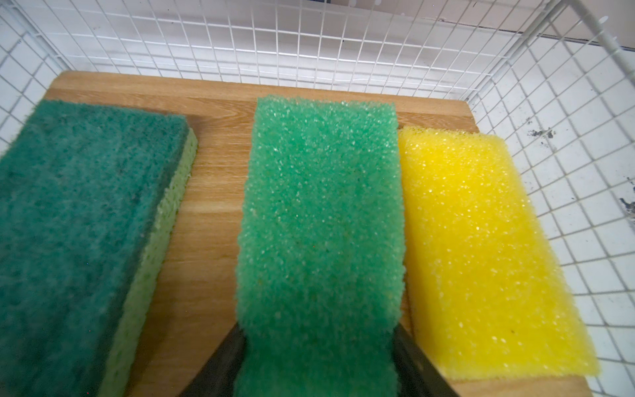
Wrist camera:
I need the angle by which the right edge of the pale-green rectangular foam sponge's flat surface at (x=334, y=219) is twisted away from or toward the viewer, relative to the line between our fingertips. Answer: 4° away from the viewer
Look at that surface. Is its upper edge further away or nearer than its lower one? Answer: further away
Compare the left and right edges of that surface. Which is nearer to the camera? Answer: the left edge
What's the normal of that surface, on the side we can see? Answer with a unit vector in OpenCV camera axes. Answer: [0.08, -0.33, -0.94]
